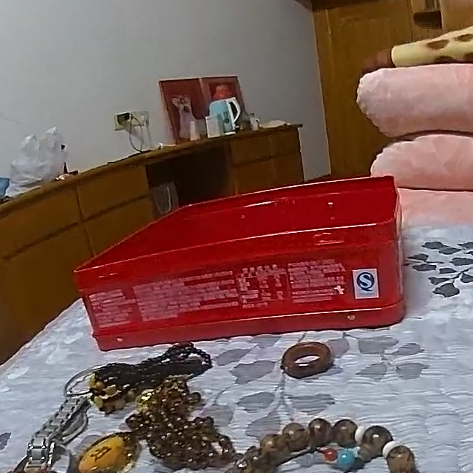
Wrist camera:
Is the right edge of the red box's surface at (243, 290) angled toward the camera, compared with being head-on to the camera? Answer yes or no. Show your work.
Normal (right, down, forward): [-0.31, 0.25, -0.92]
Result: Yes

